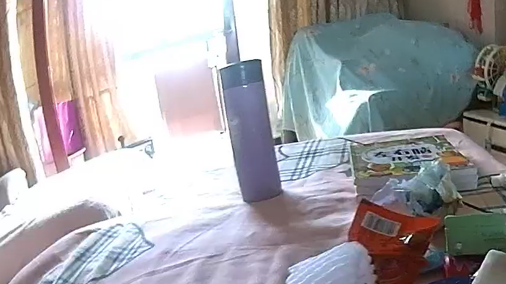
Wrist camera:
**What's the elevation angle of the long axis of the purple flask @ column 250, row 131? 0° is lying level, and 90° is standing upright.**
86 degrees.

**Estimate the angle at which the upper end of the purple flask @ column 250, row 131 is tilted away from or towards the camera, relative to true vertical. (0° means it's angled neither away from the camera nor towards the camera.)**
4 degrees away.

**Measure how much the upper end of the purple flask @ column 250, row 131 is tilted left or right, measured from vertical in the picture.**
10 degrees left.

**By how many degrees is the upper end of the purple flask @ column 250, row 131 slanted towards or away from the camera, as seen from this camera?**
6 degrees towards.

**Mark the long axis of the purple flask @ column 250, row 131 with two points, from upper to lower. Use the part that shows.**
column 240, row 62 and column 263, row 200

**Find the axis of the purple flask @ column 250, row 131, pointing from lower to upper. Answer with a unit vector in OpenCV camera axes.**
x=-0.20, y=-0.97, z=-0.14

